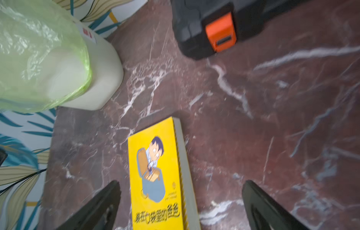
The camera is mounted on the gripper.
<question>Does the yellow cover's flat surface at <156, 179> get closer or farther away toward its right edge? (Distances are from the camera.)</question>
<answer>closer</answer>
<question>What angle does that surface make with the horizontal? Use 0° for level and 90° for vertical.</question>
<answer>5 degrees</answer>
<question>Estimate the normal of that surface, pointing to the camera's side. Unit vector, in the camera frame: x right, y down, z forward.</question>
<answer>(-0.59, -0.18, -0.79)</answer>
